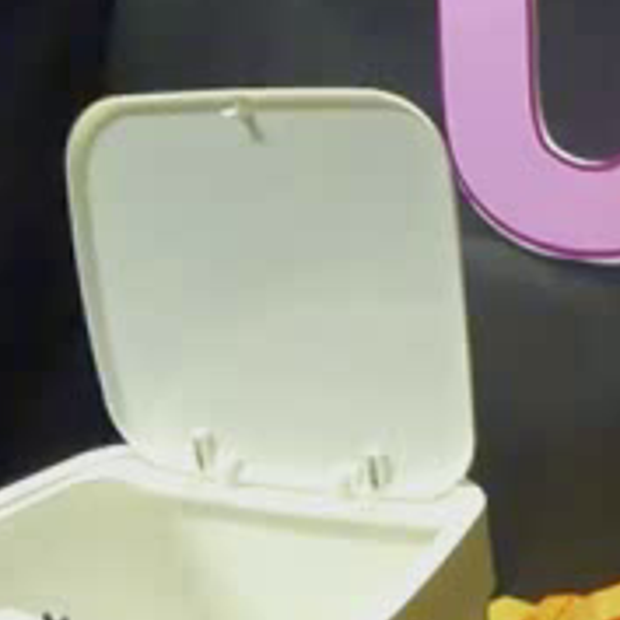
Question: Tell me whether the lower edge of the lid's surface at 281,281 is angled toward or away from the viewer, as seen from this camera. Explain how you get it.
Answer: Normal (right, down, forward): (-0.45, 0.27, -0.85)
Result: Away from the viewer

